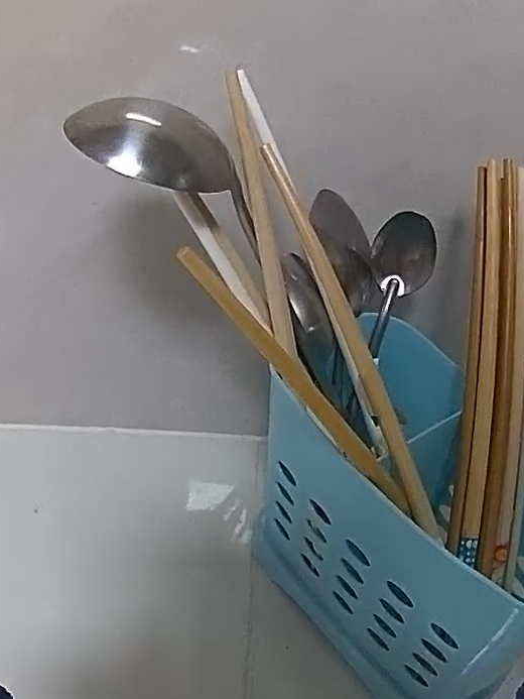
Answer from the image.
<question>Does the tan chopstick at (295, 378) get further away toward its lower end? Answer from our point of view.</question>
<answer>Yes.</answer>
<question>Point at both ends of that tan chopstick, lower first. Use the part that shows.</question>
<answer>(405, 511) and (180, 249)</answer>
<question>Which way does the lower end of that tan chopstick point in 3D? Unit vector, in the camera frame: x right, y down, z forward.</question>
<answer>(0.56, 0.64, 0.52)</answer>
